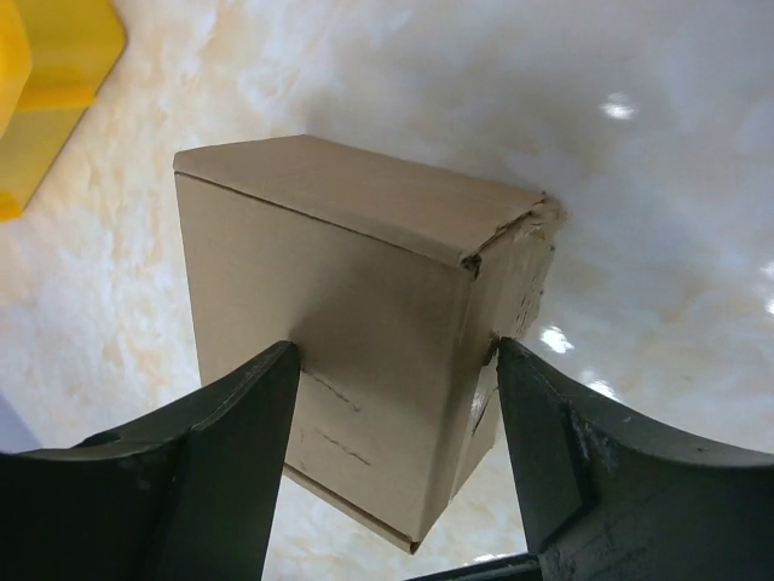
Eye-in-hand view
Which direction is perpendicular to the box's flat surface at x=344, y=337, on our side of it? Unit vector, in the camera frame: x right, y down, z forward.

(-0.53, 0.38, -0.76)

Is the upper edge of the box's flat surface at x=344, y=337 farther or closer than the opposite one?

closer

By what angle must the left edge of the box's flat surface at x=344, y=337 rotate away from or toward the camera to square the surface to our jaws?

turn it 30° toward the camera

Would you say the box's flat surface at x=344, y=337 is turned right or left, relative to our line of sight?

left

